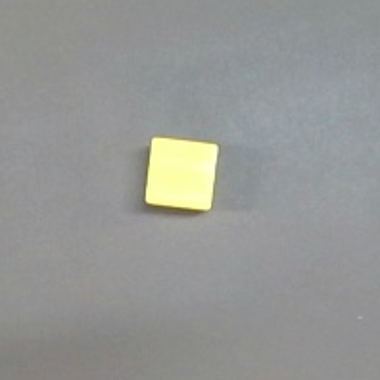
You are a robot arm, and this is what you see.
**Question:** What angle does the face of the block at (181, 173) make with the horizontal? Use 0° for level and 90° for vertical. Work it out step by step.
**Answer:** Normal (right, down, forward): x=-0.01, y=-0.06, z=-1.00
Up: x=0.01, y=-0.03, z=-1.00
Result: 2 degrees

